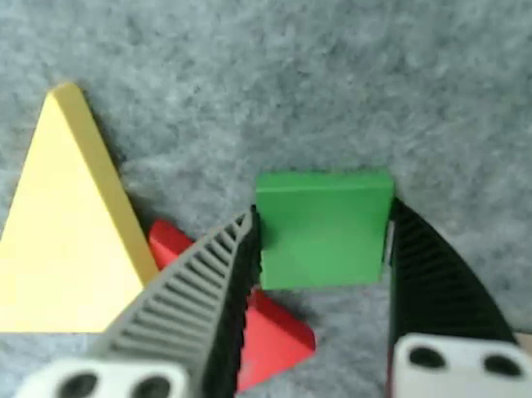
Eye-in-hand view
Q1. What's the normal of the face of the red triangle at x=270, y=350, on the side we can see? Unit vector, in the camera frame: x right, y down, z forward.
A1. x=-0.09, y=0.58, z=-0.81

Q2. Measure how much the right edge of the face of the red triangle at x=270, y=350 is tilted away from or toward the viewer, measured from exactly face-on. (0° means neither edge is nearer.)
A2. Toward by 7°.

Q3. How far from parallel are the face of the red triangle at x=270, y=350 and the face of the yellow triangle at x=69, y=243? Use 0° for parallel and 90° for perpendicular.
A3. 6°.

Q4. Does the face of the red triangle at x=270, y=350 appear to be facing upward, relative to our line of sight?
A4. No.

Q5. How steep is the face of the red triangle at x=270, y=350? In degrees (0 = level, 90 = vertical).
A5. 3°.

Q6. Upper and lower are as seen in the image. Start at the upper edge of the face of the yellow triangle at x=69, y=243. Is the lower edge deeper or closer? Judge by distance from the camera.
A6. Deeper.

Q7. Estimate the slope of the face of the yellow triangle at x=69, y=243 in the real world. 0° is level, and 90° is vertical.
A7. 8°.

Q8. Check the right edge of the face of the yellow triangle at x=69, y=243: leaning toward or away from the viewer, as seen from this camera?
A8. Toward.

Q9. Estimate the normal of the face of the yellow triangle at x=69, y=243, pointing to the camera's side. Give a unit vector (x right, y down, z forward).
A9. x=-0.19, y=0.53, z=-0.83

